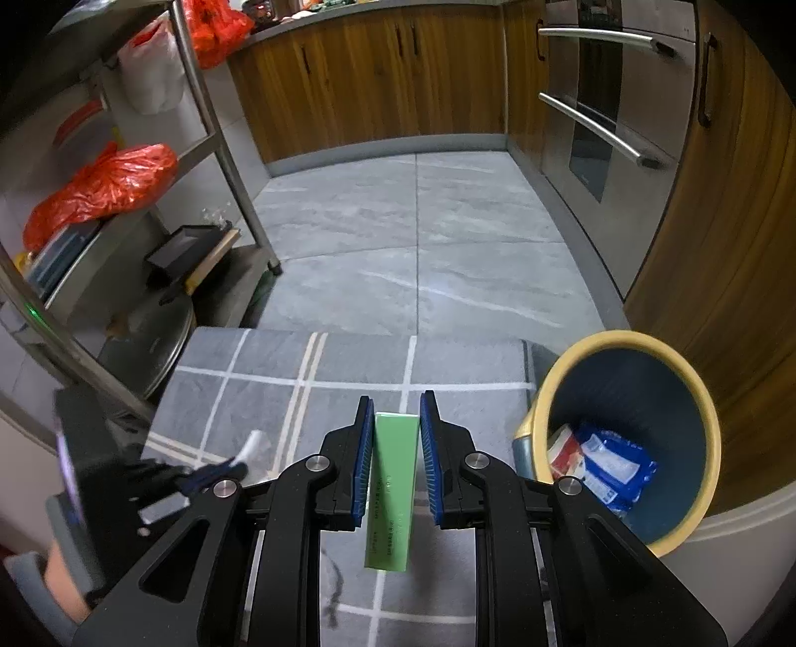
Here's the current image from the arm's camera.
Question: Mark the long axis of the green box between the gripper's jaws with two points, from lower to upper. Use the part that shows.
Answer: (386, 570) and (395, 413)

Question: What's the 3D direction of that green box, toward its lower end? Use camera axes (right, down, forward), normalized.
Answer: [-0.06, 0.94, -0.33]

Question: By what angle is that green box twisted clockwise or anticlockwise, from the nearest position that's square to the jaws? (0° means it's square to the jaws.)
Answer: clockwise by 4°

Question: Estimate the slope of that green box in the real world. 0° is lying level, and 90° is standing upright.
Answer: 18°

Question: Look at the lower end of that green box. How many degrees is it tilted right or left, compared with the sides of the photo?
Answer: left by 3°

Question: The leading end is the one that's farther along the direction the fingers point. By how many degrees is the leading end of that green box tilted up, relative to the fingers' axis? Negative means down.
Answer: 57

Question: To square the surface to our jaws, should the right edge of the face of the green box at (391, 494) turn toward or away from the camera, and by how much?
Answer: turn it toward the camera by 1°

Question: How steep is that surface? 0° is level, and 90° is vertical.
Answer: 21°

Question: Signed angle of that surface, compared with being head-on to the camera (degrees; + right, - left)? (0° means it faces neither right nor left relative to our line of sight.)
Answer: 0

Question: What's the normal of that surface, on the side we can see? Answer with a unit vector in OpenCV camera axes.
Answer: [0.02, -0.34, -0.94]

